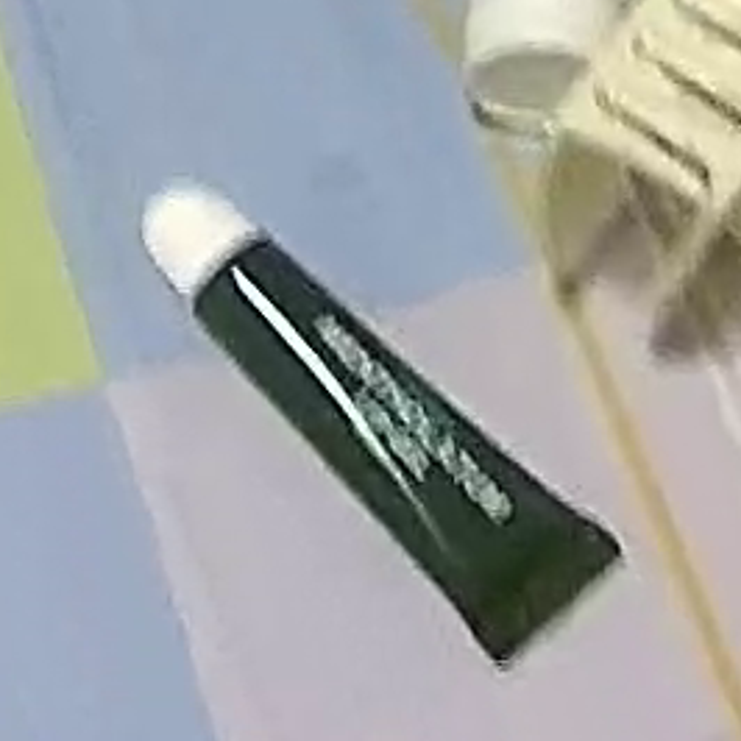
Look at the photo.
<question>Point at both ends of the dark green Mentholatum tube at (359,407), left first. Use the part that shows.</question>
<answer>(153,199) and (566,611)</answer>
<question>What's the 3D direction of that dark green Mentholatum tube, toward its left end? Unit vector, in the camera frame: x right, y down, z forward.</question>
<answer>(-0.69, -0.69, 0.20)</answer>
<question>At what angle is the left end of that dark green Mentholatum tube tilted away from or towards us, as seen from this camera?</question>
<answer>11° away from us.</answer>
